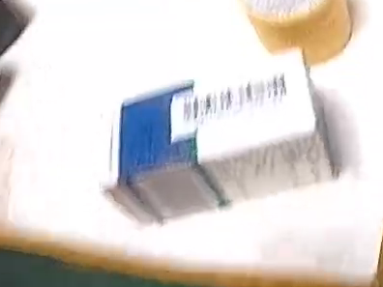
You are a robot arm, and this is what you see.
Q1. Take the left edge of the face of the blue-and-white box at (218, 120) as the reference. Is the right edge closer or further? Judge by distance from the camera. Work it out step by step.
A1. Normal (right, down, forward): [-0.36, -0.52, -0.77]
Result: closer

